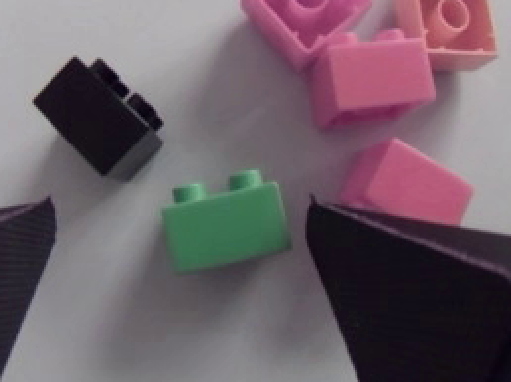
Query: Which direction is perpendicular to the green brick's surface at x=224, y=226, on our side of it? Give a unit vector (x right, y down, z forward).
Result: (0.07, -0.04, -1.00)
